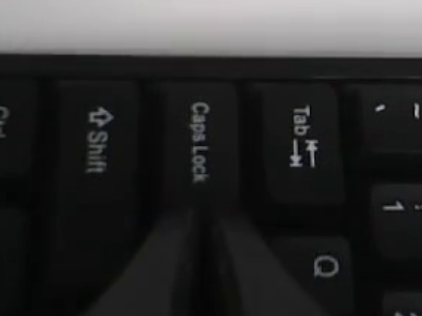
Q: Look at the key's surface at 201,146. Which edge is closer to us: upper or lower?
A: The lower edge
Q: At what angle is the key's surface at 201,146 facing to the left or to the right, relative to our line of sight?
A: 4 degrees to the right
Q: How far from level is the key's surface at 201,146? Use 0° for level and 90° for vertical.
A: 2 degrees
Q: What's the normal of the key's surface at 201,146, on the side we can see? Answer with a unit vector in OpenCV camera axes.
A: (0.09, -0.29, -0.95)
